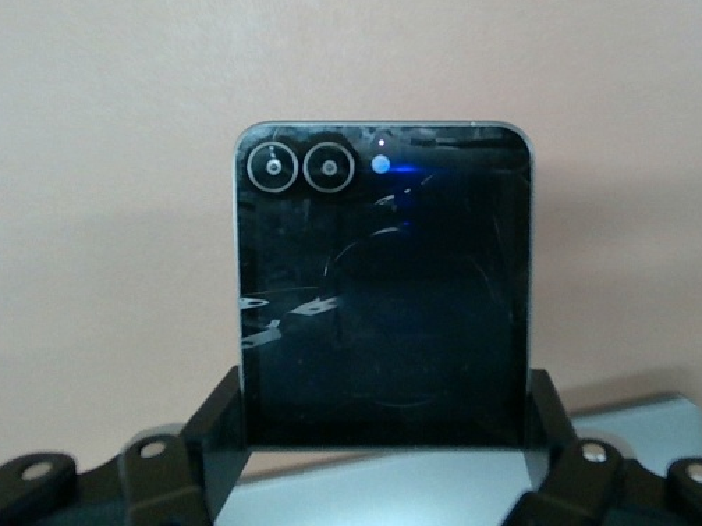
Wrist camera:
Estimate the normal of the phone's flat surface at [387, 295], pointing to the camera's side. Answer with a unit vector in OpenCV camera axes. [-0.14, 0.20, -0.97]
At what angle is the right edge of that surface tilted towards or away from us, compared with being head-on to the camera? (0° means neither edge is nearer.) towards by 4 degrees
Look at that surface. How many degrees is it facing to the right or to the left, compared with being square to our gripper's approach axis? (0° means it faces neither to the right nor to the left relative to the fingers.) 0 degrees
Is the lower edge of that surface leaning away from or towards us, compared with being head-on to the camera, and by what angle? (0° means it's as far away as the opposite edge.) away by 15 degrees
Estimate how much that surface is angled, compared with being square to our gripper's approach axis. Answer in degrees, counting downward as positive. -2
